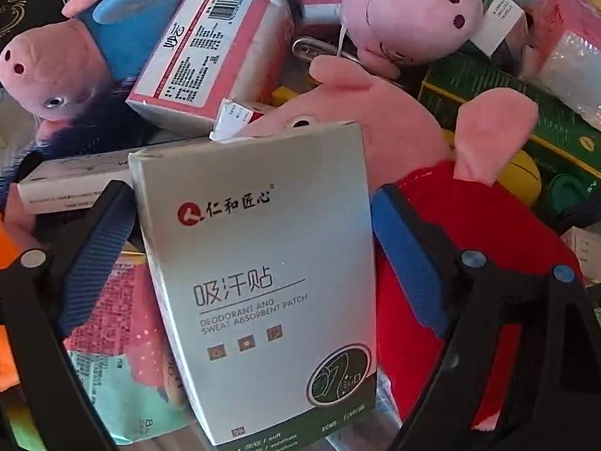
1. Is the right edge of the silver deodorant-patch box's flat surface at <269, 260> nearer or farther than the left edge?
Farther
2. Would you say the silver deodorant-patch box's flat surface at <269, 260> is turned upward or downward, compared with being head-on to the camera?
Downward
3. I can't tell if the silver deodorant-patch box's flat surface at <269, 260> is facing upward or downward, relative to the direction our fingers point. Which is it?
Upward
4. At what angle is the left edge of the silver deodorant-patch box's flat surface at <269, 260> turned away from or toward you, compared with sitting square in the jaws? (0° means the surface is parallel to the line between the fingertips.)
19 deg toward me
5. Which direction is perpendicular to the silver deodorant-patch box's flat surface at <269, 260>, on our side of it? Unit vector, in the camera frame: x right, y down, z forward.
(0.46, 0.24, -0.85)
